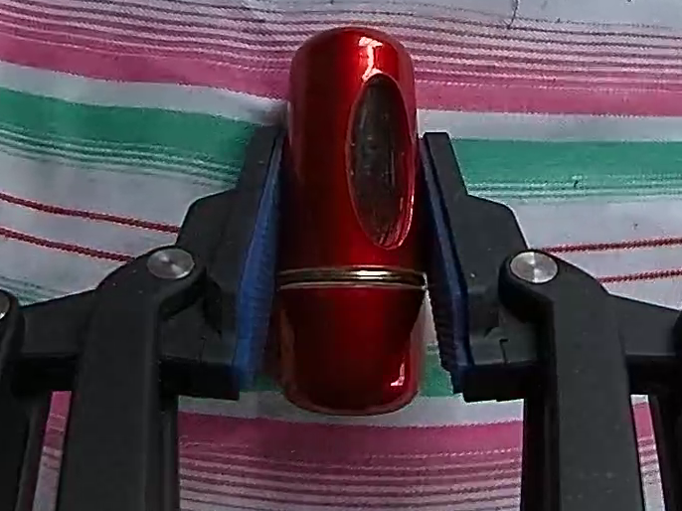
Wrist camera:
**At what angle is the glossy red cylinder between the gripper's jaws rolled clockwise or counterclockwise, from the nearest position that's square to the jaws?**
Clockwise by 2 deg.

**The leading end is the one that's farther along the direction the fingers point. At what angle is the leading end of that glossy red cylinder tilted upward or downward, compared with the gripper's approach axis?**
Upward by 48 deg.

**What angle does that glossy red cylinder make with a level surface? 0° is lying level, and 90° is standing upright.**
1 deg.

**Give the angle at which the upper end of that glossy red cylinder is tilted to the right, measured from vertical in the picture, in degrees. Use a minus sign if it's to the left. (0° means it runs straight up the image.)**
2

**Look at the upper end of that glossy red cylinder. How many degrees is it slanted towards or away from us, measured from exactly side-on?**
Away from us by 6 deg.

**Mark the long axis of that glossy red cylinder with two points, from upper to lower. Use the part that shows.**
(356, 27) and (344, 415)

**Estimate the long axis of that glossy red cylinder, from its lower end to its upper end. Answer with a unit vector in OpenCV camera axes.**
[0.03, -1.00, 0.04]

